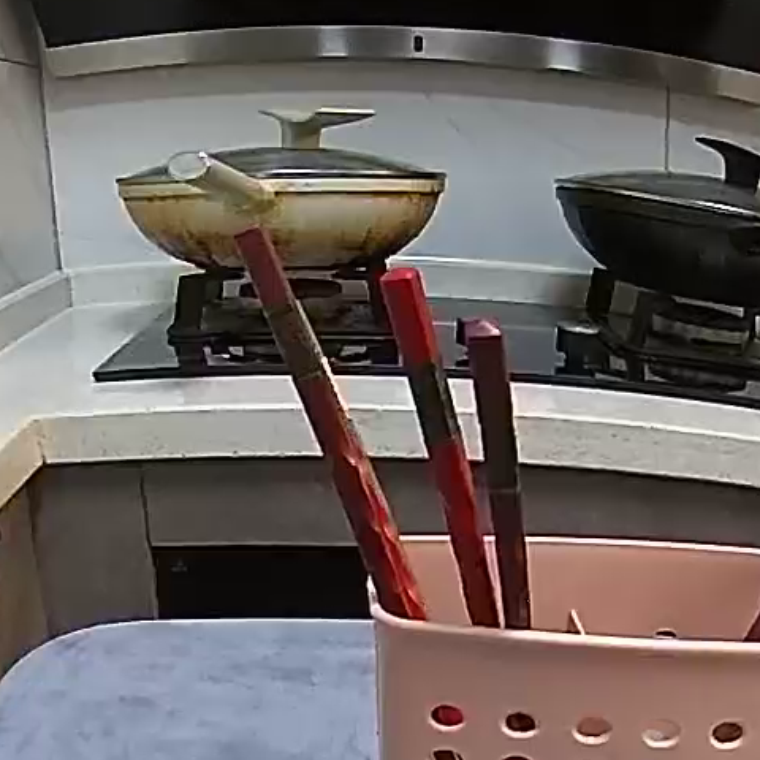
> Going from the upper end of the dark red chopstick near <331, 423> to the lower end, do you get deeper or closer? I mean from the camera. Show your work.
Ends: lower <408, 623>; upper <246, 227>
Axis, upper to lower (right, down, forward): [0.33, 0.91, 0.26]
Result: deeper
